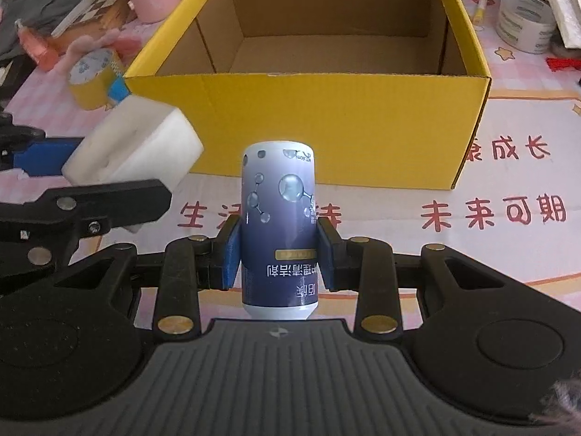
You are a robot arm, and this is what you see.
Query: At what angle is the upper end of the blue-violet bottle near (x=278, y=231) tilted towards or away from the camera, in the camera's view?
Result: Away by 3°.
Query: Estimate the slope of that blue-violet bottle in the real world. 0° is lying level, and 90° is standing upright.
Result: 22°.
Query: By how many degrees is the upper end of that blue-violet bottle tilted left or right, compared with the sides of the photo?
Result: Left by 3°.
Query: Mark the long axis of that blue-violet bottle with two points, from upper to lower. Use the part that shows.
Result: (x=273, y=140) and (x=283, y=320)
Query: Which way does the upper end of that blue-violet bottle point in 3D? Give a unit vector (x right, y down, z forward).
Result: [-0.06, -0.99, 0.08]
